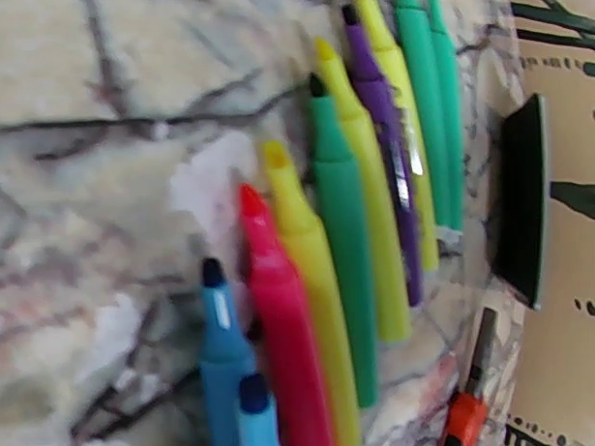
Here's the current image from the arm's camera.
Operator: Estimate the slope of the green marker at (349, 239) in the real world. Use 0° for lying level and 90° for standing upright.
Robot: 2 degrees.
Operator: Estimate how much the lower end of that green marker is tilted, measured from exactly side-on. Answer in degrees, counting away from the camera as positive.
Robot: 26
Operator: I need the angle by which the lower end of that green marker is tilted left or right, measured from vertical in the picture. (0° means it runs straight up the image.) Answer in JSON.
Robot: {"direction": "right", "degrees": 9}
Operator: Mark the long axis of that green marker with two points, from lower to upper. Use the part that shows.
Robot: (365, 407) and (312, 74)
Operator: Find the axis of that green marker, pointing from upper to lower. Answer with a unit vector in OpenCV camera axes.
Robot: x=0.17, y=0.91, z=0.38
